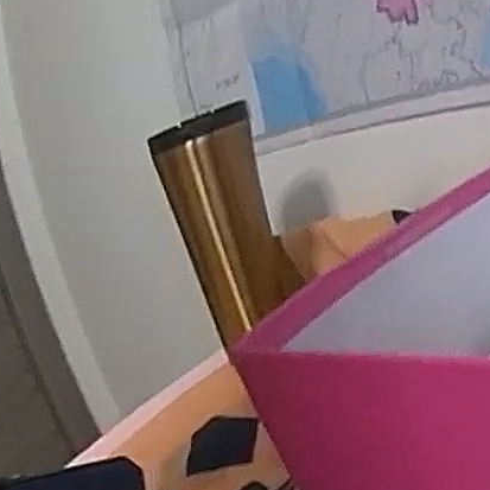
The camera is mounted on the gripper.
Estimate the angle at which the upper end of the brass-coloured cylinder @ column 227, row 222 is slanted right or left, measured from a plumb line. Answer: left by 2 deg
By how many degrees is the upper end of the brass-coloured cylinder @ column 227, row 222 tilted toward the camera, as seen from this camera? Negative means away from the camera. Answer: 13
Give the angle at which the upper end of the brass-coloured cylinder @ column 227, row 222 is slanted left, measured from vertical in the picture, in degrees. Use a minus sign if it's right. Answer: 20
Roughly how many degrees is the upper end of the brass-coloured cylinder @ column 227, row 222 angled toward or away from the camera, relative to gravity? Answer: toward the camera by 6 deg
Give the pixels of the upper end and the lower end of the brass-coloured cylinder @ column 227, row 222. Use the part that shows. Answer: column 193, row 117 and column 268, row 326
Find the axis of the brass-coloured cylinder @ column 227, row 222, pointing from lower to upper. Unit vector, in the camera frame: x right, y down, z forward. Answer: x=-0.38, y=-0.89, z=-0.26
